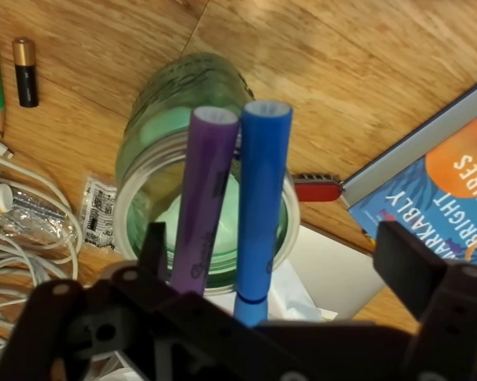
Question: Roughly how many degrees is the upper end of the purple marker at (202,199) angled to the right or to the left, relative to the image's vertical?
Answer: right by 9°

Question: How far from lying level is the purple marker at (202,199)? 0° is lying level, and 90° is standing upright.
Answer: 2°

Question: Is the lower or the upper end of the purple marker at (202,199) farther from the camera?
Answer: lower

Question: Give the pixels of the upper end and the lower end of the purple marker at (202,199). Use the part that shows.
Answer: (217,107) and (186,293)

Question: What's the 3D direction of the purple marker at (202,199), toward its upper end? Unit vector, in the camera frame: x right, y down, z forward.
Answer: (0.18, -0.85, -0.49)

